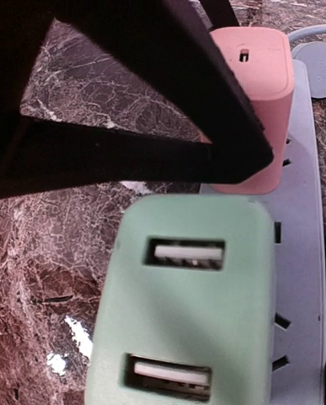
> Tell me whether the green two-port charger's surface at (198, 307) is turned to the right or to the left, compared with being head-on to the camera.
Left
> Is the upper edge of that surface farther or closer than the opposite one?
Farther
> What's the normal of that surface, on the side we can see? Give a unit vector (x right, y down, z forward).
x=-0.33, y=-0.52, z=-0.79
